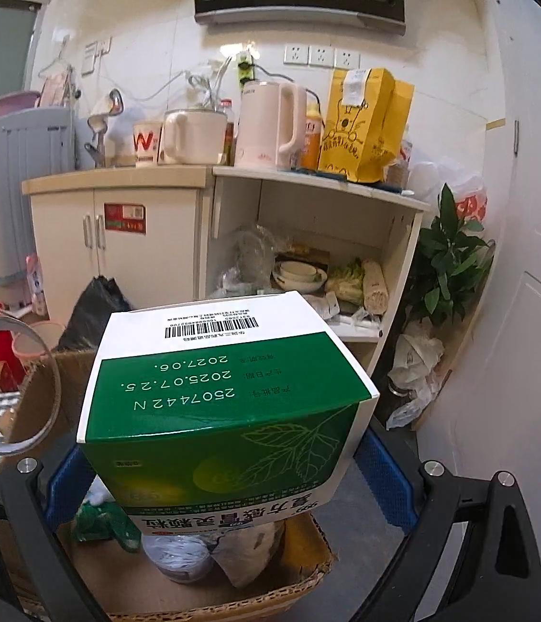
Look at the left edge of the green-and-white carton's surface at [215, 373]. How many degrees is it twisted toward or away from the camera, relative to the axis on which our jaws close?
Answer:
1° away
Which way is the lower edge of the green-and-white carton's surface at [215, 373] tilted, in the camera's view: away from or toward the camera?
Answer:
Toward
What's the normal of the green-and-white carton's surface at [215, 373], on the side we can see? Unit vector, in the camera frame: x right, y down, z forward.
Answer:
x=0.06, y=-0.83, z=-0.55
